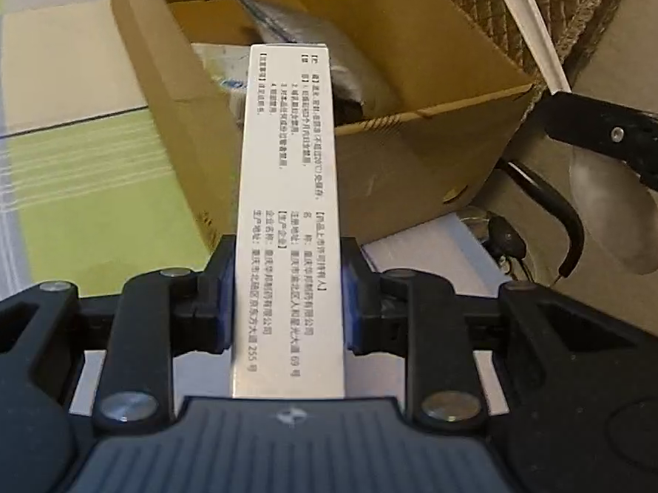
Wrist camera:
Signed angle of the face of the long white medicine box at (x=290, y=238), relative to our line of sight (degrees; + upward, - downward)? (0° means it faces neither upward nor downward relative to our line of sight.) 25
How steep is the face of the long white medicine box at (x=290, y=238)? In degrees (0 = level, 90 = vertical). 12 degrees
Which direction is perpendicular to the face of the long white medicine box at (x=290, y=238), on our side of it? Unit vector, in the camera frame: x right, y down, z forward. [0.12, -0.41, -0.90]
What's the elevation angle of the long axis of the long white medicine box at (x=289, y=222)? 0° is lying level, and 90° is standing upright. 9 degrees
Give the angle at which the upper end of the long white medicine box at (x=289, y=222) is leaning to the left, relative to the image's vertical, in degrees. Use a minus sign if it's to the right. 1
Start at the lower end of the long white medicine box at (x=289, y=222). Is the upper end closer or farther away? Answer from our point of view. farther away
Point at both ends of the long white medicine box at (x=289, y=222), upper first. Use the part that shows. (x=287, y=43) and (x=291, y=399)
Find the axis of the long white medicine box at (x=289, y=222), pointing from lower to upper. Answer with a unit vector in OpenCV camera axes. [-0.05, -0.91, 0.41]
